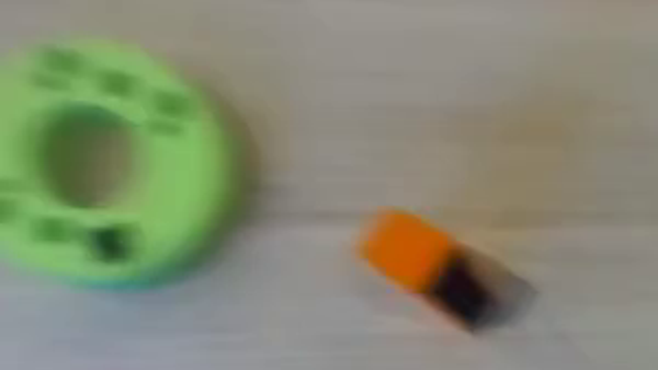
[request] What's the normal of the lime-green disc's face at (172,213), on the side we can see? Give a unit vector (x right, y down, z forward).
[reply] [-0.29, -0.27, -0.92]
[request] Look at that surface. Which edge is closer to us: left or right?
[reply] the right edge
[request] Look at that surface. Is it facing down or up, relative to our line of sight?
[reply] up
